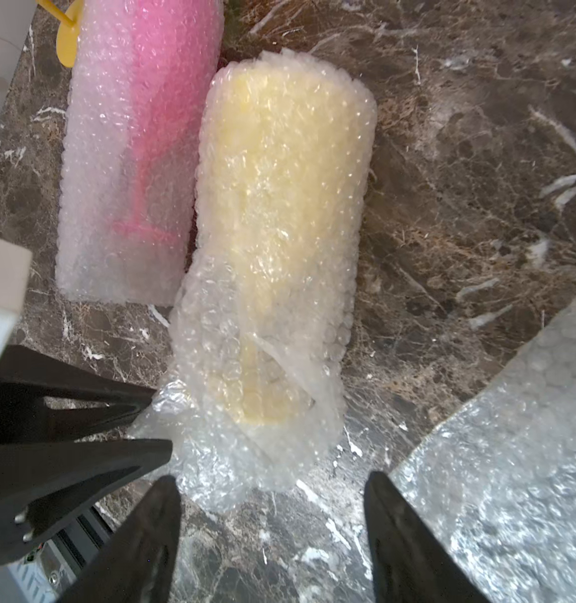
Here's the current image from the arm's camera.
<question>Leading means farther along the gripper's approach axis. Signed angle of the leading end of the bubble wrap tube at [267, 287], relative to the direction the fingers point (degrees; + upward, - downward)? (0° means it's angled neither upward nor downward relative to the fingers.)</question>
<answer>66</answer>
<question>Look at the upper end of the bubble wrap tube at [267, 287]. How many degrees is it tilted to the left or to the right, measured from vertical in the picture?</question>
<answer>8° right</answer>
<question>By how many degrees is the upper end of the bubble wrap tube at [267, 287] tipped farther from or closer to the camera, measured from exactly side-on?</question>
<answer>1° closer</answer>
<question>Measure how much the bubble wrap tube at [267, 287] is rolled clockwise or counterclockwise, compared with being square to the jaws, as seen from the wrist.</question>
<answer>9° CW</answer>
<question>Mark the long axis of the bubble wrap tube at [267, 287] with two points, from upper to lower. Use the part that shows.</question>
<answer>[299, 52] and [237, 514]</answer>
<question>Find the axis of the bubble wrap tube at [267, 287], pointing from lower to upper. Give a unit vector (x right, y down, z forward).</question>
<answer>(0.15, -0.99, -0.04)</answer>
